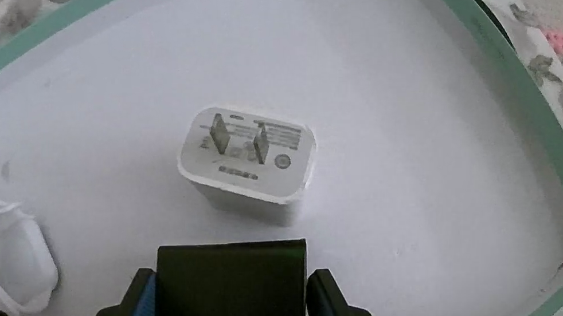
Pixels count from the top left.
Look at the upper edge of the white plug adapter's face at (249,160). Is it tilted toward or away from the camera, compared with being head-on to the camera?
away
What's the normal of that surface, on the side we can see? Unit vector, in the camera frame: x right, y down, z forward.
(-0.03, -0.32, -0.95)
